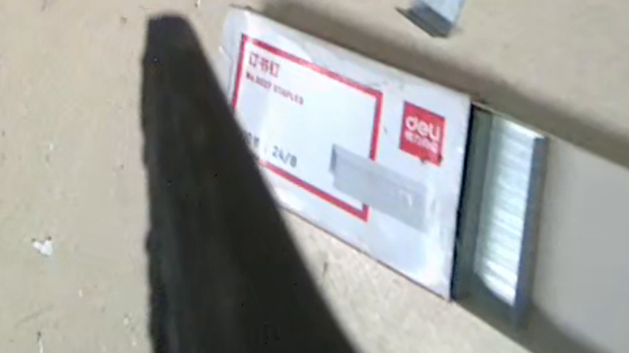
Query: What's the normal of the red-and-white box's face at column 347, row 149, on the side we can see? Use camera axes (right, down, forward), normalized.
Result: [-0.53, 0.04, -0.85]
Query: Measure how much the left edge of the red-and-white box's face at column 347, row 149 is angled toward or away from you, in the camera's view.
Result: 30 deg away
